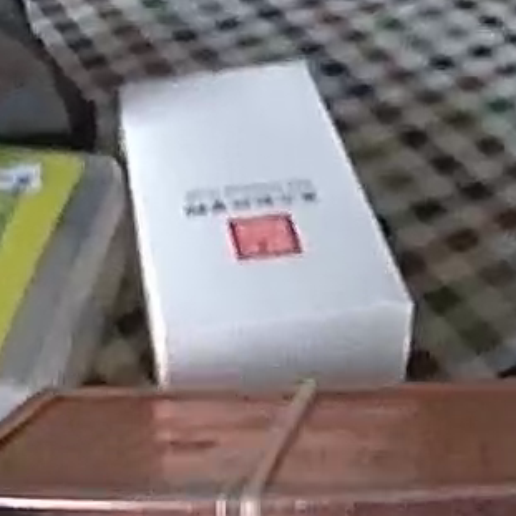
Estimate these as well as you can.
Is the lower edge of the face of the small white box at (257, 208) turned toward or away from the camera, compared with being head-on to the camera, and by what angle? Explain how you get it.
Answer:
Normal (right, down, forward): x=-0.01, y=-0.75, z=-0.66
Result: 52 deg toward
